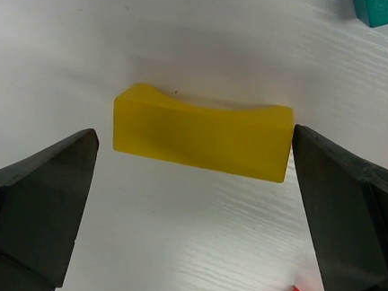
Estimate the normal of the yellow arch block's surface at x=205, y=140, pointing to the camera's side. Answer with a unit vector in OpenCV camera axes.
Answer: x=-0.22, y=0.40, z=-0.89
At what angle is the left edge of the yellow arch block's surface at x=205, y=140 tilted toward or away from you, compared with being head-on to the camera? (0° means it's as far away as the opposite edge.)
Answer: Away by 12°.
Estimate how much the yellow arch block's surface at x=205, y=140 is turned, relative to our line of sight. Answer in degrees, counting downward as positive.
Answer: 23
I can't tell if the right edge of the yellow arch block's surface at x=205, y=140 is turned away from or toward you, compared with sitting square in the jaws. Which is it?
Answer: Toward.
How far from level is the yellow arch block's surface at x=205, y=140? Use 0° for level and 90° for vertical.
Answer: 4°.
